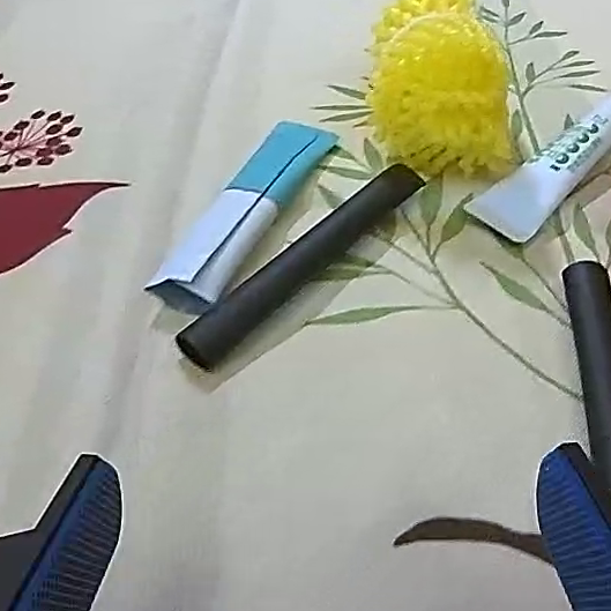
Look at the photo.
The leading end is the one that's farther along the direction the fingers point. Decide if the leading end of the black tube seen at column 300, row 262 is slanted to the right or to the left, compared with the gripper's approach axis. to the right
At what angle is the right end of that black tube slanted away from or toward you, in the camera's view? away from me by 34 degrees
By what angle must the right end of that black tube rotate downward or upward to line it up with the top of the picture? turn it downward by 39 degrees
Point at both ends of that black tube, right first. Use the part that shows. column 415, row 168 and column 186, row 357
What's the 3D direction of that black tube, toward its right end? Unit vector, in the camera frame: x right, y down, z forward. [0.65, -0.57, 0.51]
